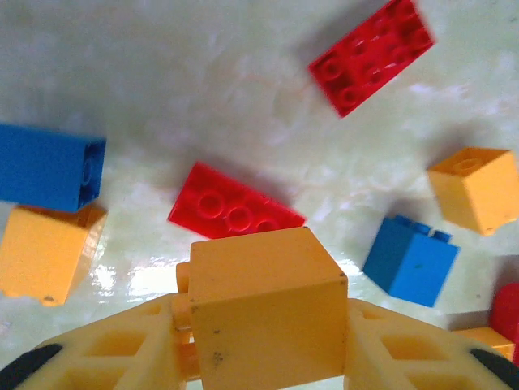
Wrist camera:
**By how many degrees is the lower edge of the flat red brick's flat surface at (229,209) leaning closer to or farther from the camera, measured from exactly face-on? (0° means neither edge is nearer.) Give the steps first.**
Normal (right, down, forward): x=0.17, y=0.13, z=-0.98
Result: 10° farther

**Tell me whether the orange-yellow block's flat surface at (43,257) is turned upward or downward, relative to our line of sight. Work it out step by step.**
Normal (right, down, forward): x=0.17, y=0.20, z=-0.97
Result: down

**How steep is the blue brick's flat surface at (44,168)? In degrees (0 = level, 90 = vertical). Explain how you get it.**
Normal (right, down, forward): x=0.18, y=0.17, z=-0.97
Up: x=0.17, y=0.20, z=-0.96
Result: 2°

